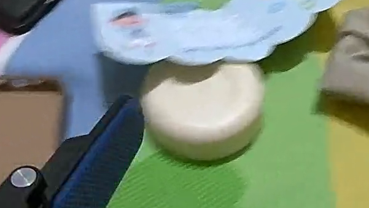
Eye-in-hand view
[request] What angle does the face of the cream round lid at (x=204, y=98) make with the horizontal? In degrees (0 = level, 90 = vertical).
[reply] 6°
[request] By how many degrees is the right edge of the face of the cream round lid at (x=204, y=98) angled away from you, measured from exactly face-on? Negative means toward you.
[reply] -2
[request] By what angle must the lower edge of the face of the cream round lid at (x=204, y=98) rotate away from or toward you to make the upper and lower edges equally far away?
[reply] Turn it 33° away from me
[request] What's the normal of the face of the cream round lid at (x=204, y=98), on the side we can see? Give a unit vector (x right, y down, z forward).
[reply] x=-0.07, y=-0.53, z=-0.85
